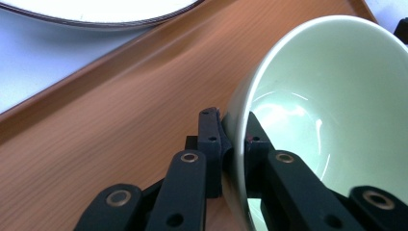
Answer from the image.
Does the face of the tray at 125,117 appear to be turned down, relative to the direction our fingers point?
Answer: no
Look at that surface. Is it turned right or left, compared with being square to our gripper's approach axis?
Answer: right
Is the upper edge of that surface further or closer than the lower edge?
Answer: further
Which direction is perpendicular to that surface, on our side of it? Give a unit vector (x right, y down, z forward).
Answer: [0.39, -0.16, -0.91]
